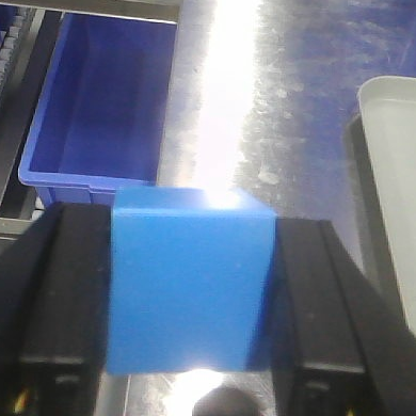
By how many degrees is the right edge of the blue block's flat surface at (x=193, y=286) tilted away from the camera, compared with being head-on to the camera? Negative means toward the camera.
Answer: 9
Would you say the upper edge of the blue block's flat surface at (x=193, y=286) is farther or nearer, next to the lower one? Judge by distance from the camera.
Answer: nearer
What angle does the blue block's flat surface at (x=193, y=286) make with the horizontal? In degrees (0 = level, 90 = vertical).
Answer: 61 degrees
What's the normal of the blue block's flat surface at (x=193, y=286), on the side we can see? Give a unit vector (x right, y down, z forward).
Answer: x=0.16, y=0.43, z=-0.89
